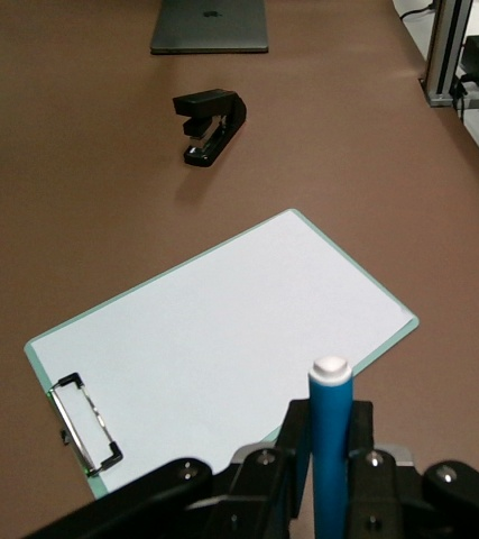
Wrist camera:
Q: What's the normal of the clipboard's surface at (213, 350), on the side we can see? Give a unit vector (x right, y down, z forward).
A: (-0.13, -0.65, -0.75)
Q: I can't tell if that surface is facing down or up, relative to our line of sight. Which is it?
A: up
